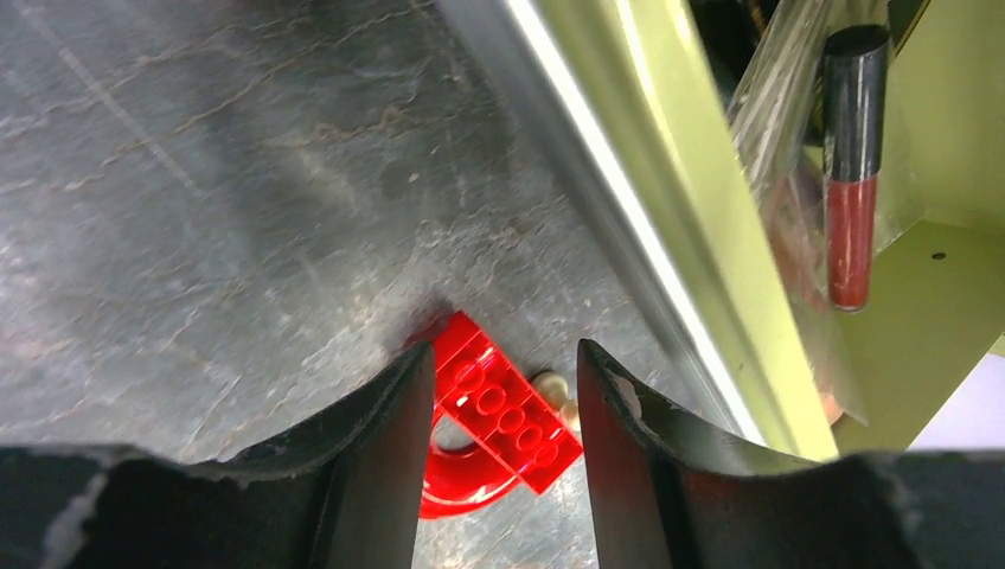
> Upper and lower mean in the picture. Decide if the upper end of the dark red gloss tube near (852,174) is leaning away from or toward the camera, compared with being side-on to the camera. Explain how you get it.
Ends: upper (856,25); lower (848,311)
Axis, lower to upper (right, down, forward): x=-0.43, y=-0.62, z=-0.66
Result: Toward.
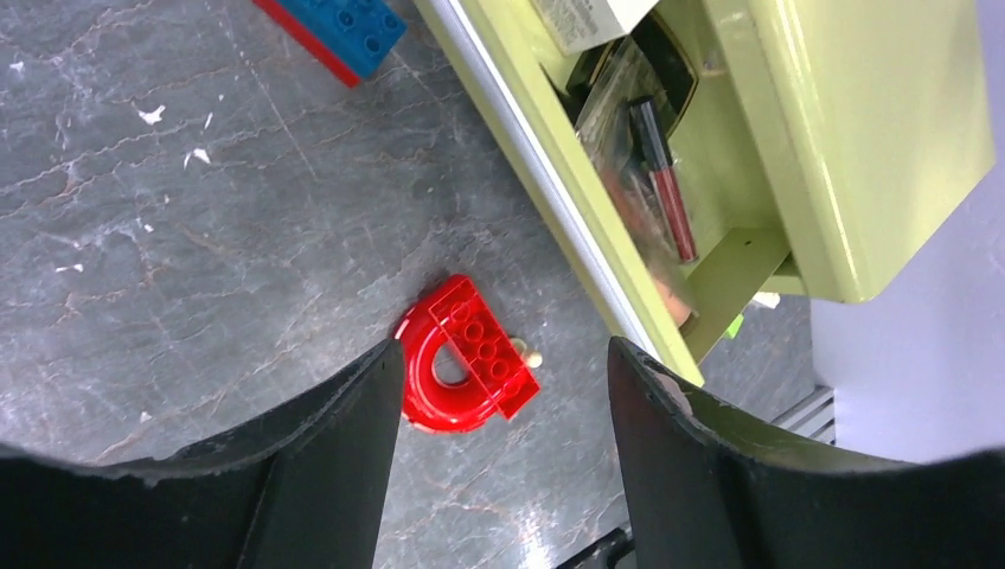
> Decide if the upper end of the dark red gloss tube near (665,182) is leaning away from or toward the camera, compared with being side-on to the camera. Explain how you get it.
Ends: upper (638,99); lower (690,262)
Axis, lower to upper (right, down, forward): x=-0.43, y=-0.76, z=-0.49
Result: Toward.
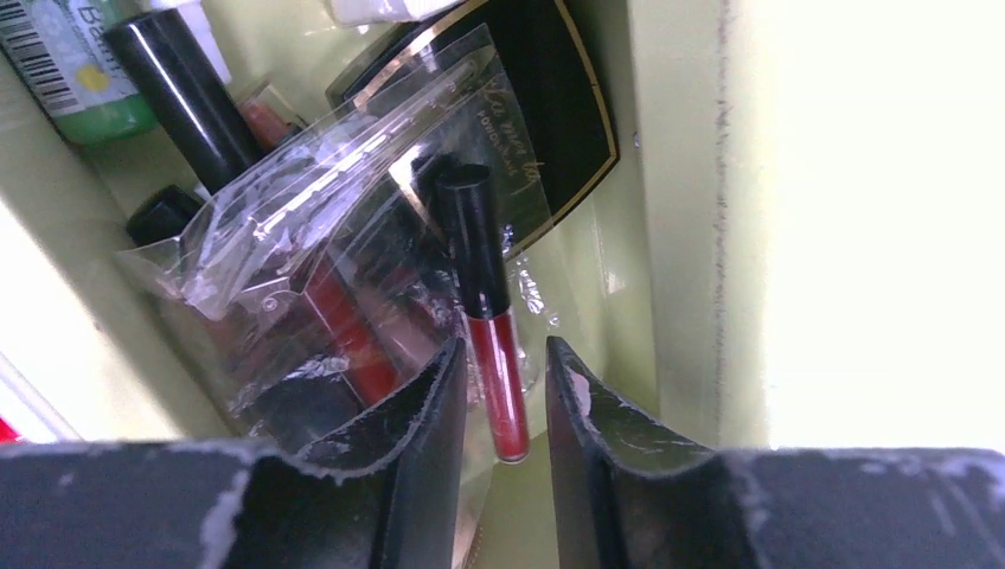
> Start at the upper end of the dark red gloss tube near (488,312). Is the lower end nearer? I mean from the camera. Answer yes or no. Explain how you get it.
Ends: lower (517,462); upper (459,166)
Axis, upper to lower (right, down, forward): x=0.15, y=0.86, z=0.49
Result: No.
